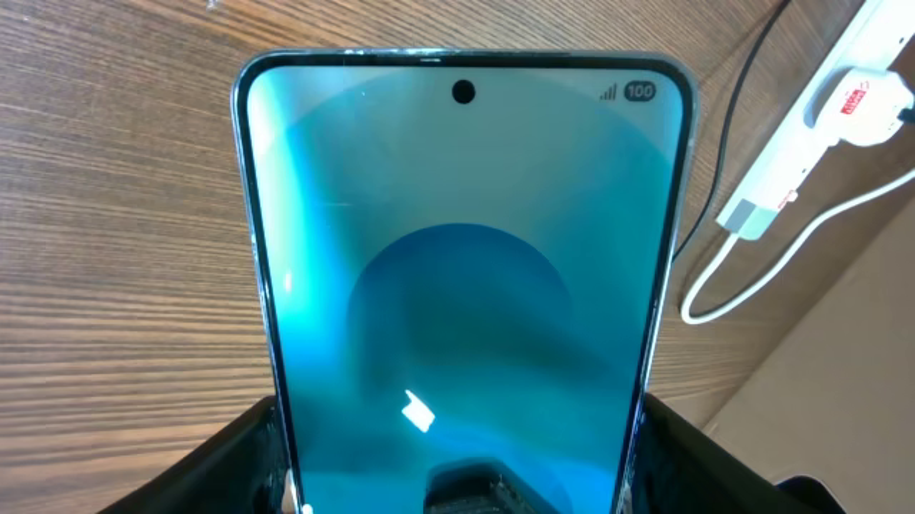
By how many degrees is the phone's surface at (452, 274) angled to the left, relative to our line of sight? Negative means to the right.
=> 0
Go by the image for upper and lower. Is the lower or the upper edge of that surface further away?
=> the lower edge
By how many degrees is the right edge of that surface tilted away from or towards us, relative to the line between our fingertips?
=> away from us by 1 degree
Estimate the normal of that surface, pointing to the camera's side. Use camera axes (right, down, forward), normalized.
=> (0.01, 0.32, -0.95)
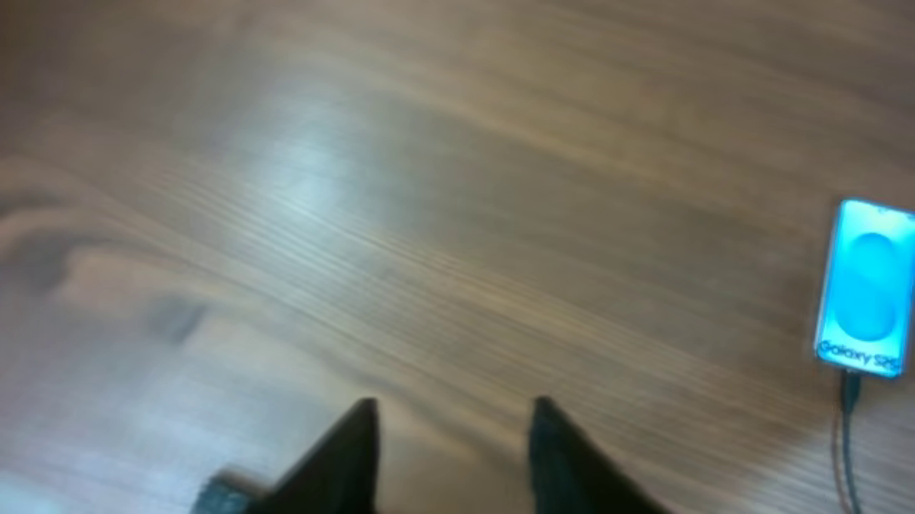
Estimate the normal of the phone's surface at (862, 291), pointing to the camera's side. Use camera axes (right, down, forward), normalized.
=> (-0.01, -0.15, -0.99)
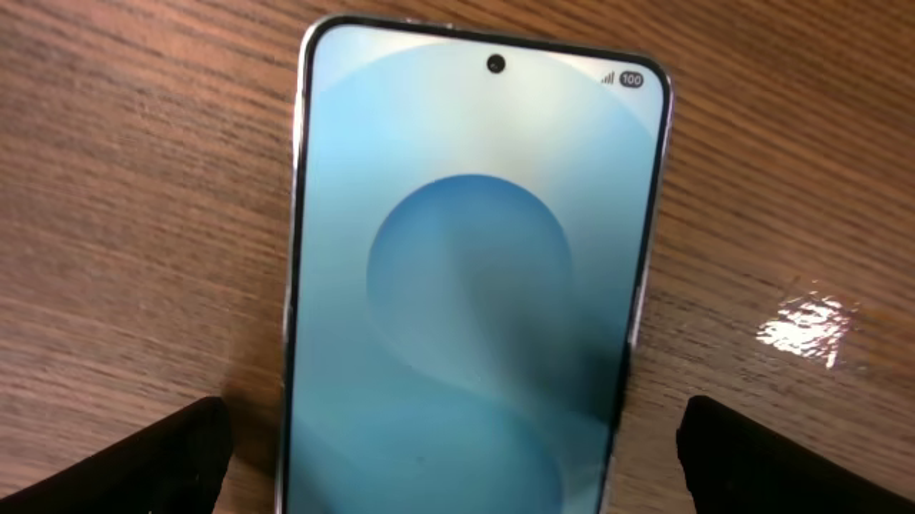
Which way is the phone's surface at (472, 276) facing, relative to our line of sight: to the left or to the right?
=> to the right
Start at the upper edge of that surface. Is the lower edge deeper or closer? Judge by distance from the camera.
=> deeper
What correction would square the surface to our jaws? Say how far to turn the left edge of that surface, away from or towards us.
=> turn it away from us by 6 degrees
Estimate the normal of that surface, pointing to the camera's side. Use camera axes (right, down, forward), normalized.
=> (0.11, 0.14, -0.98)
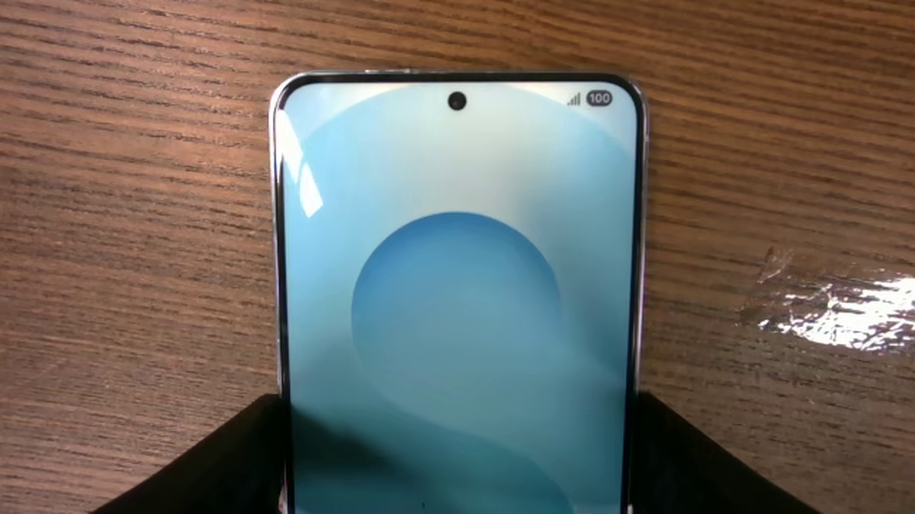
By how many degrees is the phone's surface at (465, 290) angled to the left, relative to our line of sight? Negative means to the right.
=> -2
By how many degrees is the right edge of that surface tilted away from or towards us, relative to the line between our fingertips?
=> away from us by 1 degree
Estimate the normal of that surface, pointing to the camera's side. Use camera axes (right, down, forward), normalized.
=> (0.02, 0.09, -1.00)
